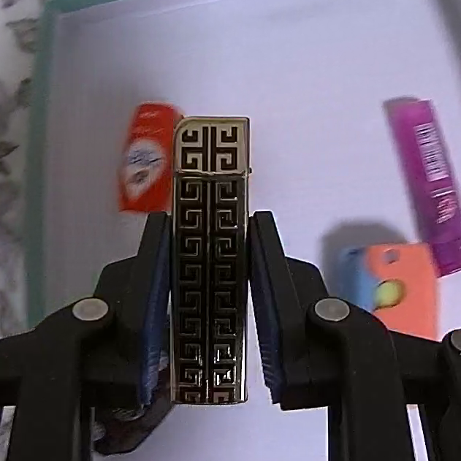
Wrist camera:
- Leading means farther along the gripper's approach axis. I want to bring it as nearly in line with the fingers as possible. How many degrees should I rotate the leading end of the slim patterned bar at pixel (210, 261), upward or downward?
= Turn it 63 degrees down.
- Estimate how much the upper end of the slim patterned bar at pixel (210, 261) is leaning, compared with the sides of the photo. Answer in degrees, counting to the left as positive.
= 0
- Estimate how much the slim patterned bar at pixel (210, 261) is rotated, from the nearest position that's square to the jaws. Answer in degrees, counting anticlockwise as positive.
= 0
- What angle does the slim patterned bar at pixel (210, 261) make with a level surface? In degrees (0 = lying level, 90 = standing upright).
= 11 degrees.
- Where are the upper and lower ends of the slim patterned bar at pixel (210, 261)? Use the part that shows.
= (211, 117) and (209, 404)
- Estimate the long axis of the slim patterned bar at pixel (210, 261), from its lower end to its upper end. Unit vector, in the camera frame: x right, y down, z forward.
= (0.00, -1.00, -0.06)
